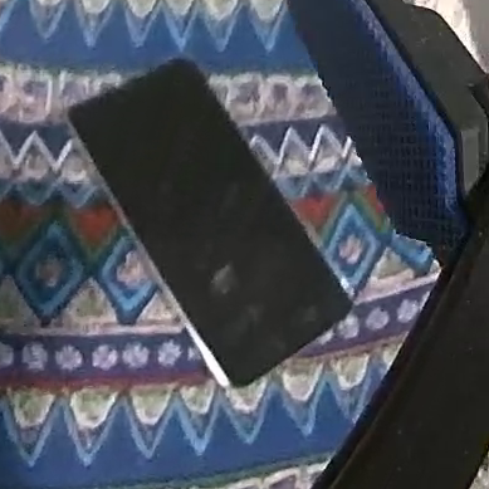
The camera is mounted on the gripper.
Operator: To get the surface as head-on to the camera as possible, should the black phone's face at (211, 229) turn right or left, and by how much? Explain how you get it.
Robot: Normal (right, down, forward): x=0.40, y=-0.21, z=-0.89
Result: turn it left by 22 degrees
